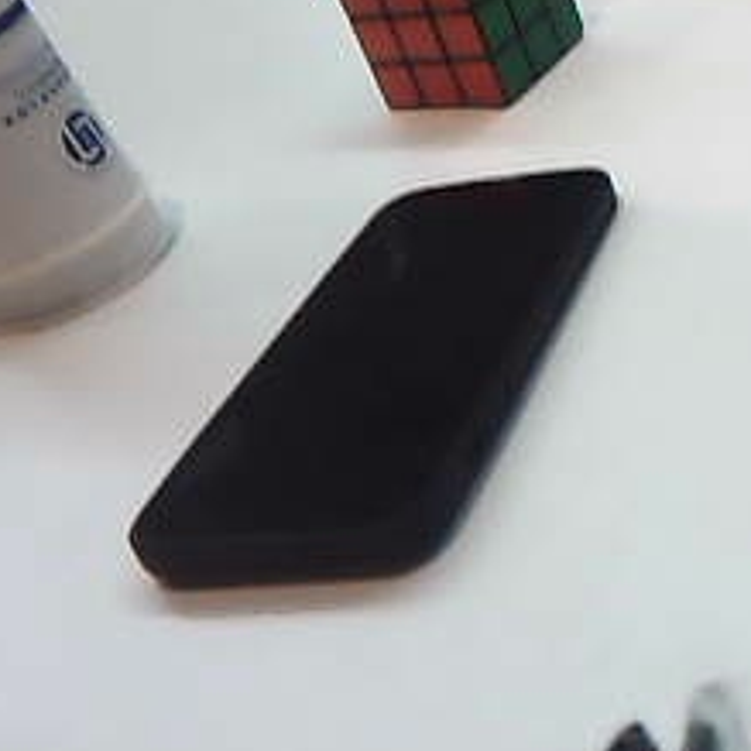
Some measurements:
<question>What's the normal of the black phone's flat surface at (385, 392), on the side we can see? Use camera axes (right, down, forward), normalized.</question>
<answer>x=-0.37, y=-0.78, z=-0.51</answer>
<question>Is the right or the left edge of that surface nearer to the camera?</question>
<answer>the right edge</answer>
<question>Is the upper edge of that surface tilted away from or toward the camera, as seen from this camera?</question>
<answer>away from the camera</answer>
